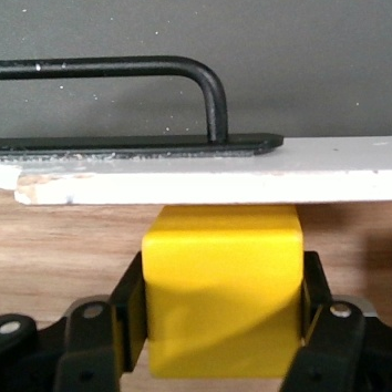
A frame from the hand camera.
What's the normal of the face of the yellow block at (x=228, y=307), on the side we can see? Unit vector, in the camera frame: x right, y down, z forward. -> [-0.11, 0.23, -0.97]
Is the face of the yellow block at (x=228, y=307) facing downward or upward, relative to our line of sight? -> downward
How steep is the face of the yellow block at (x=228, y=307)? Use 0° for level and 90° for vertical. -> 2°
